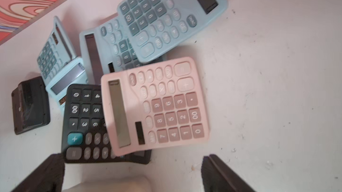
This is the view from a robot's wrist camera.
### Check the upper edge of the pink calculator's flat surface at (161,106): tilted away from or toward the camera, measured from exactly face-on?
Toward the camera.

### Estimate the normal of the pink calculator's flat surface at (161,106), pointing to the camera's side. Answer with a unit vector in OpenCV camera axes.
[0.02, 0.09, -1.00]

